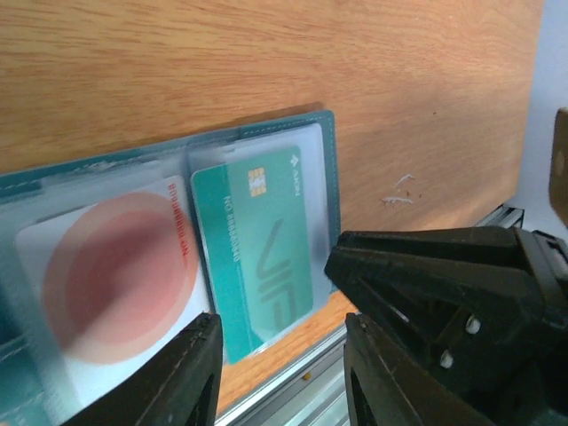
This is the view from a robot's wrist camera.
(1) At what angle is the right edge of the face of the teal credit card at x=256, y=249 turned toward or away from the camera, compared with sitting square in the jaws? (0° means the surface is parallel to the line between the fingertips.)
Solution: 44 degrees away.
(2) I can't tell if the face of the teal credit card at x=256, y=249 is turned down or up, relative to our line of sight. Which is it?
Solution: Down.
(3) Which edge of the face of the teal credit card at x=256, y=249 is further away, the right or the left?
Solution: Right.
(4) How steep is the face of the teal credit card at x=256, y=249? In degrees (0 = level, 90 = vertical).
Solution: 1 degree.
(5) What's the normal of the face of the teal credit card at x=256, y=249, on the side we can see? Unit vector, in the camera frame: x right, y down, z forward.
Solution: x=0.69, y=0.18, z=-0.71
